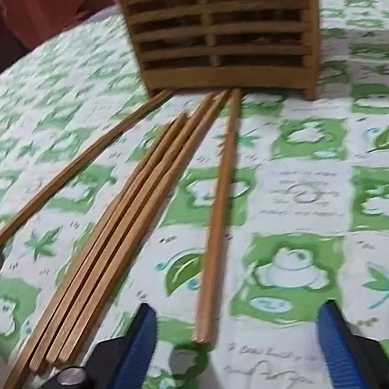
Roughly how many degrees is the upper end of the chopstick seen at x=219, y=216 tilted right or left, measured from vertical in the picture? Right by 8°
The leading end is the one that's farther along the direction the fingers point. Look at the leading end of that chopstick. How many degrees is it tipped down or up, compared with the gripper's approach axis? Up by 36°
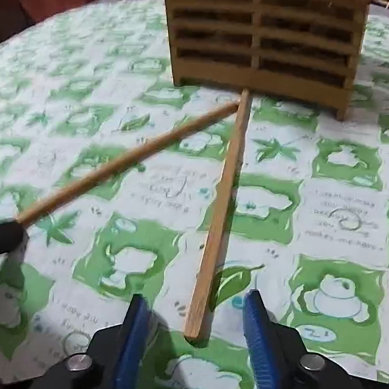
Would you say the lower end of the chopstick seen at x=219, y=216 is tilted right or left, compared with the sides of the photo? Left
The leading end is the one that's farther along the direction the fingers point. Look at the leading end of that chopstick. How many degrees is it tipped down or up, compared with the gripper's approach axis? Up by 37°
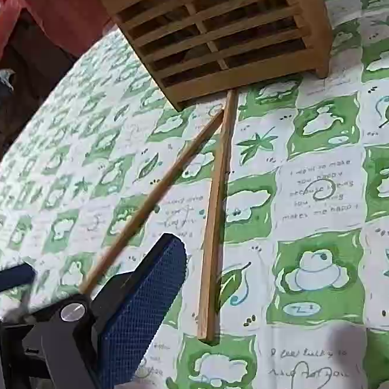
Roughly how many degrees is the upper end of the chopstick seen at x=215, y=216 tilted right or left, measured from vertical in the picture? Right by 6°
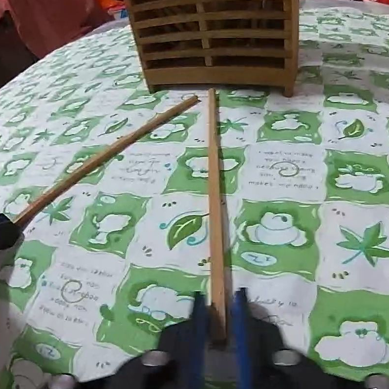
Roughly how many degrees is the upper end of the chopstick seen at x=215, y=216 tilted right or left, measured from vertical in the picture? Left by 2°
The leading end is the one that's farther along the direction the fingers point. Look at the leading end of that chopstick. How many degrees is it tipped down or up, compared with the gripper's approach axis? Up by 37°
